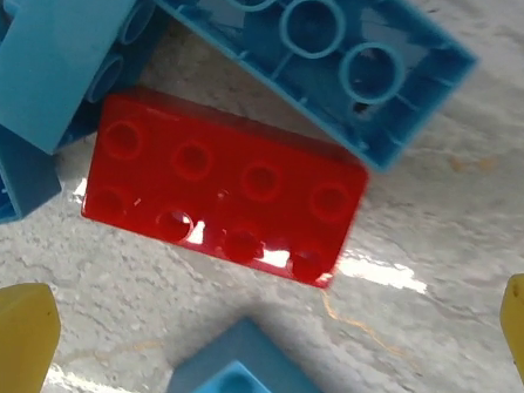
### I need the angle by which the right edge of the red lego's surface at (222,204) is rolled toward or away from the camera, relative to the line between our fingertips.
2 deg toward

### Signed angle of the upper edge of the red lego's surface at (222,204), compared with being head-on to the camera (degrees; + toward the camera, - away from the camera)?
23

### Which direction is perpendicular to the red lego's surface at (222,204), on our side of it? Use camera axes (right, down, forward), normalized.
x=-0.06, y=0.36, z=-0.93

